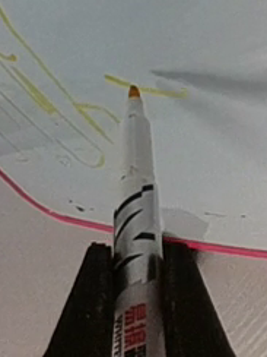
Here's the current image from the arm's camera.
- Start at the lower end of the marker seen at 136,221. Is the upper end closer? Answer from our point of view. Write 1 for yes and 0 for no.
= 0
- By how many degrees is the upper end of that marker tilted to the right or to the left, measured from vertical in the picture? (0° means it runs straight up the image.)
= 0 degrees
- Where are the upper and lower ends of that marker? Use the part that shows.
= 136,87 and 137,356
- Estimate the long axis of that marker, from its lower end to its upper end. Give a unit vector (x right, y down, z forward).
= x=0.00, y=-0.69, z=0.72
